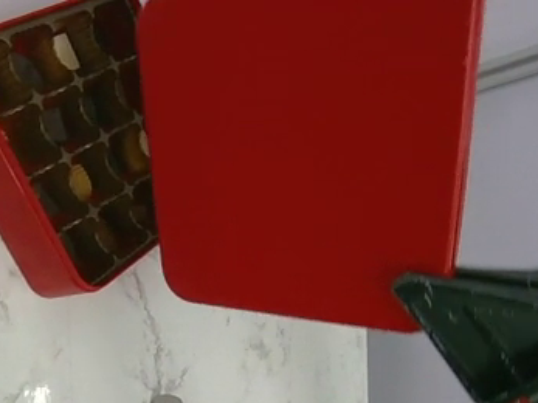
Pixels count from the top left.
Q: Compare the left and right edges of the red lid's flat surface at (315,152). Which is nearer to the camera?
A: Right.
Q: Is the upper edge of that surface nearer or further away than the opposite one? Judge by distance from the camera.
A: Nearer.
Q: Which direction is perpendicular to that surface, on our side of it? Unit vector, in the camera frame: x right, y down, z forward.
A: (-0.44, 0.24, -0.86)
